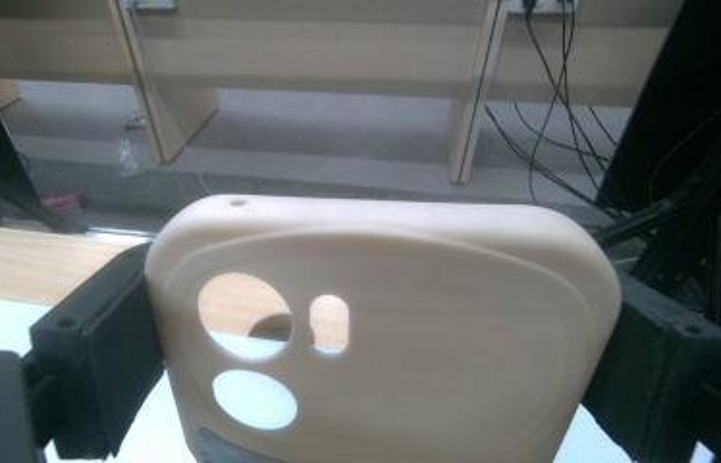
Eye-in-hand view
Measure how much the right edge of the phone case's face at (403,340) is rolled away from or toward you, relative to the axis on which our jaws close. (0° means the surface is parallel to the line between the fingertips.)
toward me by 10 degrees
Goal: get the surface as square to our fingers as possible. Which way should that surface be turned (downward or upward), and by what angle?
turn it upward by 4 degrees
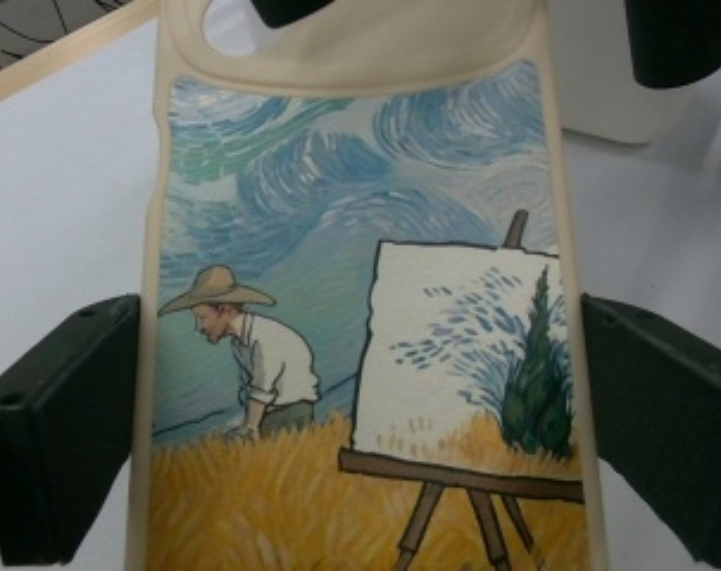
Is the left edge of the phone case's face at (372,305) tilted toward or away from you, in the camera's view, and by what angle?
toward me by 5 degrees
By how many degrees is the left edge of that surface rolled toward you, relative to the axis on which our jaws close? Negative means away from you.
-1
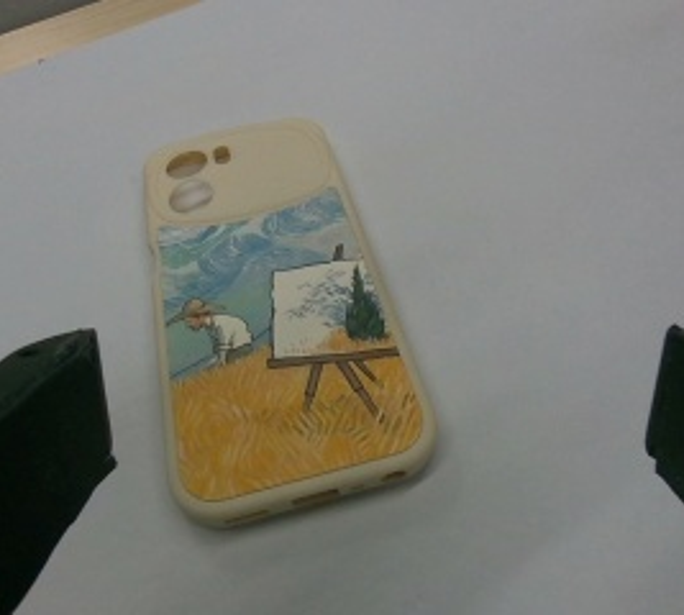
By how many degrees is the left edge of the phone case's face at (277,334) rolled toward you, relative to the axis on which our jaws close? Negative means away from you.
-3
